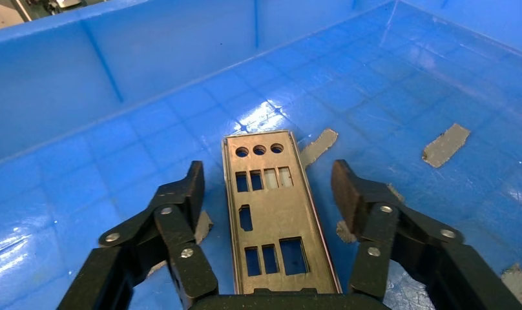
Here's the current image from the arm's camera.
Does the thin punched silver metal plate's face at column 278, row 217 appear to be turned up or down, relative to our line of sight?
up
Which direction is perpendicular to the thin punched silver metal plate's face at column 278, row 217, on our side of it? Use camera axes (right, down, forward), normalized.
(0.00, -0.61, -0.79)
